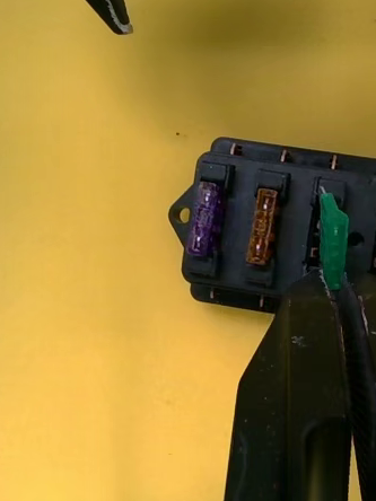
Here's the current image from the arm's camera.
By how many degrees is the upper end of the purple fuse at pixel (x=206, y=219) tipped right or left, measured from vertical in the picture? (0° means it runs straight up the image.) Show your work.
Ends: upper (x=213, y=182); lower (x=199, y=256)
Result: 10° right

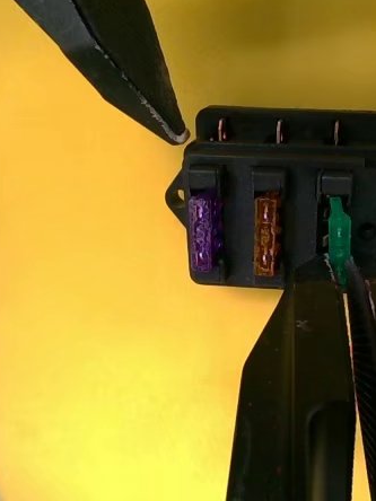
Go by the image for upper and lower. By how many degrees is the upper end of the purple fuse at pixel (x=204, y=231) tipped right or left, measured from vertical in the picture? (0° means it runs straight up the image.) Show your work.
Ends: upper (x=203, y=192); lower (x=205, y=271)
Result: 2° left

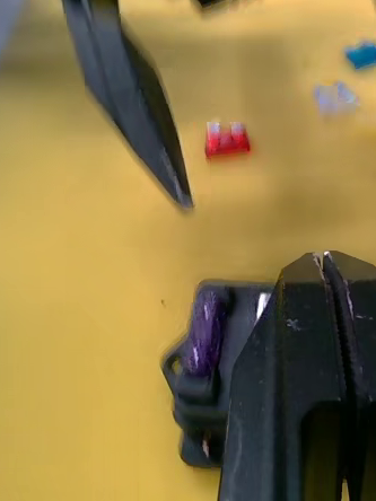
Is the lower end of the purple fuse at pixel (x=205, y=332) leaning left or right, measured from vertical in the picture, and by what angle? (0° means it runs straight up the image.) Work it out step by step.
Ends: lower (x=198, y=376); upper (x=213, y=290)
Result: 10° left

